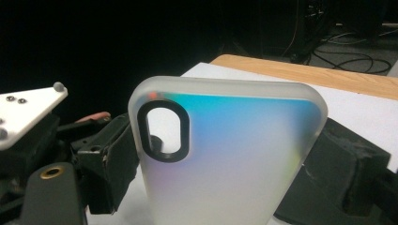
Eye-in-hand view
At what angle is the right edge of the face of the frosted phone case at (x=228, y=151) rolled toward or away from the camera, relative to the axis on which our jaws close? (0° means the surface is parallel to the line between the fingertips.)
Toward by 1°.
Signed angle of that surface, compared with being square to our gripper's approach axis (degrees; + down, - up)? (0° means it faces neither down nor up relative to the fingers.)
15
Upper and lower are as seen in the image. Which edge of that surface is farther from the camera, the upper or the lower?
Lower.
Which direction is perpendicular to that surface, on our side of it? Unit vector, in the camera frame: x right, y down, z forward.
(-0.01, 0.55, -0.84)
